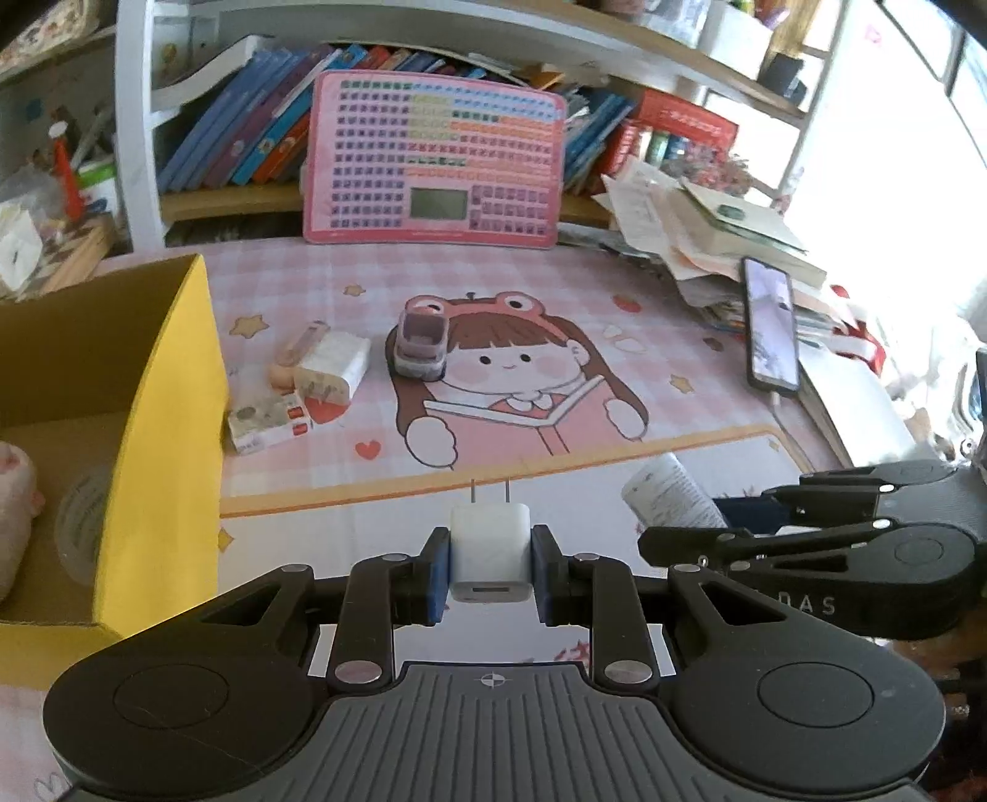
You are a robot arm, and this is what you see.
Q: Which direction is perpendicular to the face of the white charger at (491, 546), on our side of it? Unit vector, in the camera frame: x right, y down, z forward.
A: (-0.03, -0.72, -0.69)
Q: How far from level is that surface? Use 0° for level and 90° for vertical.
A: 13°
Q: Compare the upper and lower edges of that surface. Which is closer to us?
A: Lower
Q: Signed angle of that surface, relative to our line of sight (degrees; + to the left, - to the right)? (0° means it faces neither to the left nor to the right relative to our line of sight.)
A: 2
